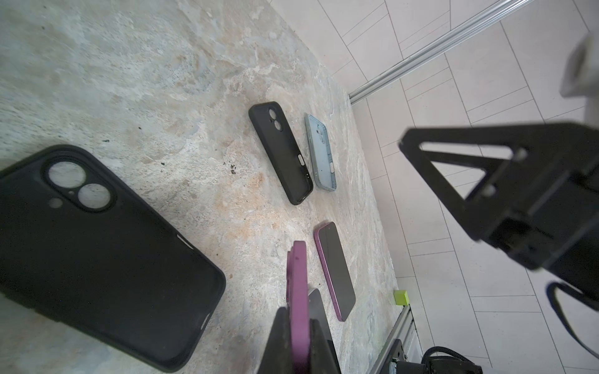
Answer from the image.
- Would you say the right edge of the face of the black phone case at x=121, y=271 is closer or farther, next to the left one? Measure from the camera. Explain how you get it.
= Normal (right, down, forward): (0.80, -0.29, -0.53)
Result: farther
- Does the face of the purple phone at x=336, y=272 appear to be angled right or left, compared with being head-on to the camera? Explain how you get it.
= Normal (right, down, forward): (0.79, -0.28, -0.54)
Result: right
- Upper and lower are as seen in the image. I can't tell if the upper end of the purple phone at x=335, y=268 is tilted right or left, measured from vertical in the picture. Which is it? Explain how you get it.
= Ends: upper x=323, y=224; lower x=349, y=320
Result: left
